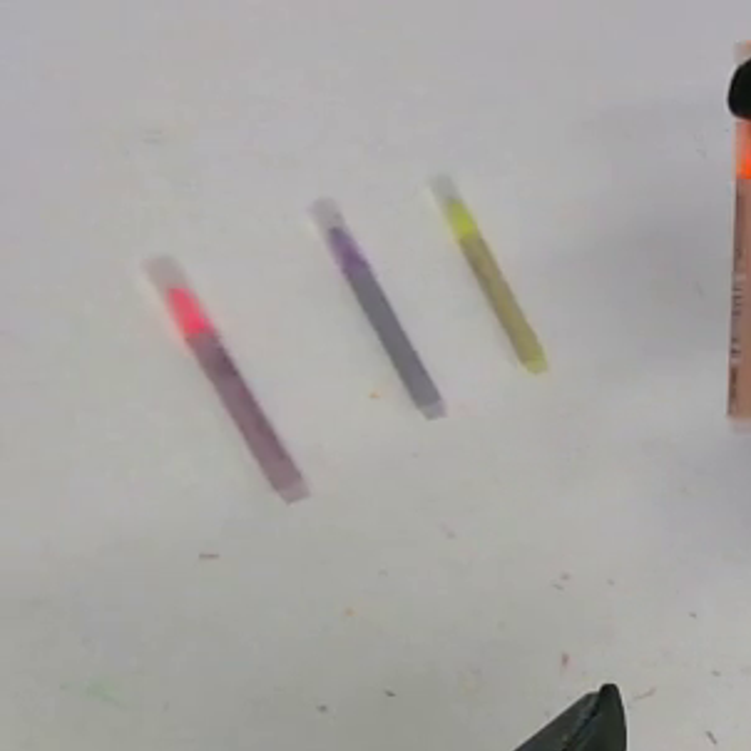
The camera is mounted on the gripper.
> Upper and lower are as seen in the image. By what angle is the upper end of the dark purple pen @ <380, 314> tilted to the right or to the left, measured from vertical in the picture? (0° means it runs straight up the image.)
29 deg to the left
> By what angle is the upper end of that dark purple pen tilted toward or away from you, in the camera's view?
31 deg away from me
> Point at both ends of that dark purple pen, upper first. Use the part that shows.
<318, 202> and <437, 417>
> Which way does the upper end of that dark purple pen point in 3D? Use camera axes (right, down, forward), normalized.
[-0.39, -0.80, 0.46]
